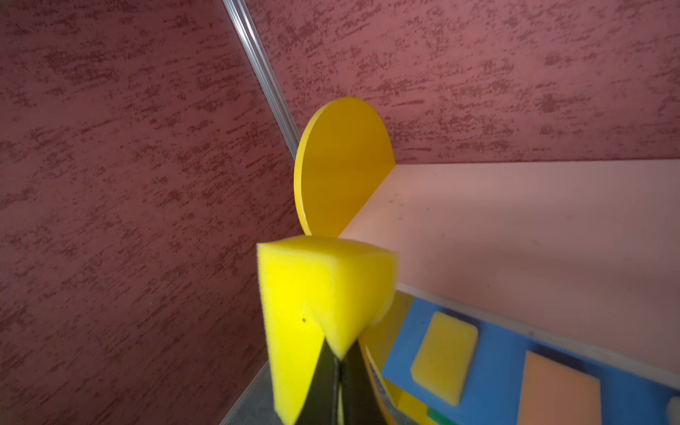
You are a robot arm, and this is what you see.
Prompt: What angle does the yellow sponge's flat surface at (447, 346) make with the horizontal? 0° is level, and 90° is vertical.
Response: 1 degree

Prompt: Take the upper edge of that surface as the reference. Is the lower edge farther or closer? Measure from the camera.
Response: closer

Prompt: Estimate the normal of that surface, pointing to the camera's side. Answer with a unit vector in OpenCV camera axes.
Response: x=-0.35, y=-0.78, z=-0.52

